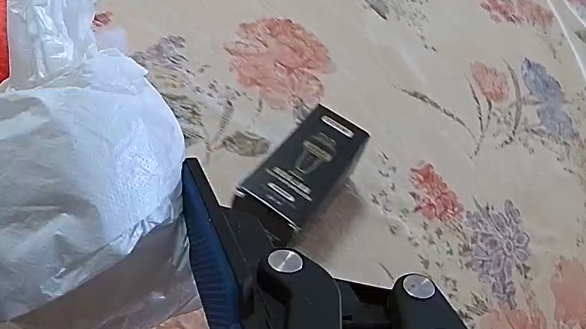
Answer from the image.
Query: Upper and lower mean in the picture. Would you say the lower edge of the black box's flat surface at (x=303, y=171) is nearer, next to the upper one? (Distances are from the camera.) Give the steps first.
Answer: Normal (right, down, forward): (0.25, -0.63, -0.74)
Result: Yes
